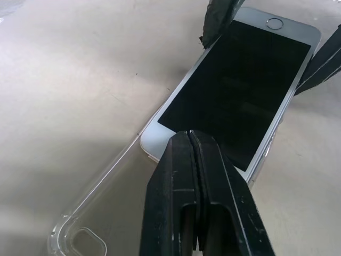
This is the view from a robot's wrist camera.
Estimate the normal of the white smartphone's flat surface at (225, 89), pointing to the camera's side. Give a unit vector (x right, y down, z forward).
(-0.15, -0.41, -0.90)
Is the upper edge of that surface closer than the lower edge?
no
